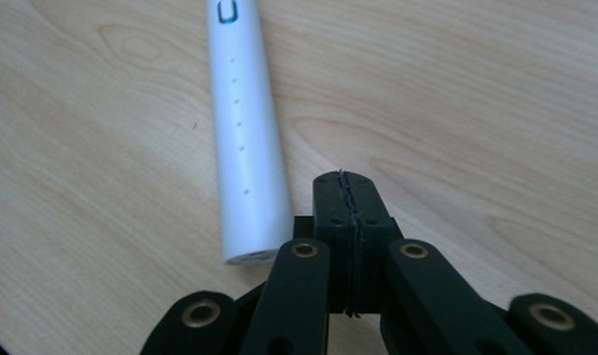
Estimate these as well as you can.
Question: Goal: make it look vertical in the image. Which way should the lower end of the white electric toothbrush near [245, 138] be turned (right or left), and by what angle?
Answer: Turn it 6 deg left.

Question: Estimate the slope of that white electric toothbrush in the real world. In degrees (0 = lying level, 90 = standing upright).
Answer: 6 deg.

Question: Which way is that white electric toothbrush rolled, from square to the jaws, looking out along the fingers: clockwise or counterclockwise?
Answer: Counterclockwise.

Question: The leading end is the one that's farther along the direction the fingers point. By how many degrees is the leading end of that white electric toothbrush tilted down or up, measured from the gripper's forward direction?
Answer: 57 deg up.

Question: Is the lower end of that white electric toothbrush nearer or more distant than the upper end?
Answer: Nearer.

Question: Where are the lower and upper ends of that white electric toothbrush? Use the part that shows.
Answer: [260, 263] and [230, 0]

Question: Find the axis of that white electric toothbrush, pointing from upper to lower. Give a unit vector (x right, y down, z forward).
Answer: x=0.15, y=0.95, z=-0.27

